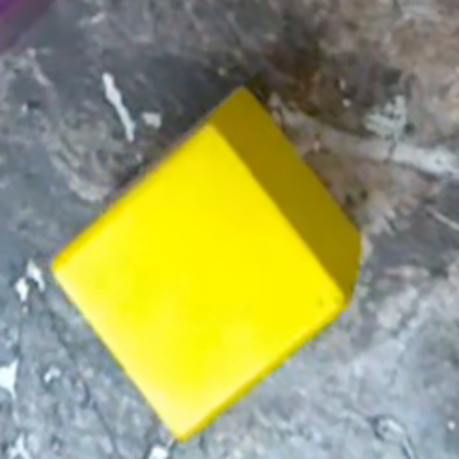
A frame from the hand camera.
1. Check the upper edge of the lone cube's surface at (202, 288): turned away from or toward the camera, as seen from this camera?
toward the camera
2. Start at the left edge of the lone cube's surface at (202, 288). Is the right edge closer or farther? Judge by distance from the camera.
closer
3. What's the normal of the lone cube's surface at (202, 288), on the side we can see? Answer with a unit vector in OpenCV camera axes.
(-0.15, 0.24, -0.96)
